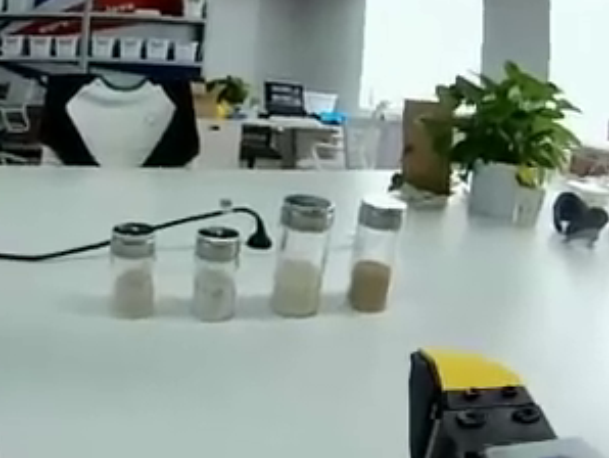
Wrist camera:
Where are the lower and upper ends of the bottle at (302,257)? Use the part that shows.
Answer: (291,317) and (311,197)
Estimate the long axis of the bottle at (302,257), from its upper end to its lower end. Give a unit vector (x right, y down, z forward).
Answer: (-0.14, 0.94, 0.30)
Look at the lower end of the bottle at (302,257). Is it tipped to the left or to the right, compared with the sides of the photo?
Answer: Left
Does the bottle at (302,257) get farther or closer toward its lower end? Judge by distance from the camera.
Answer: Farther
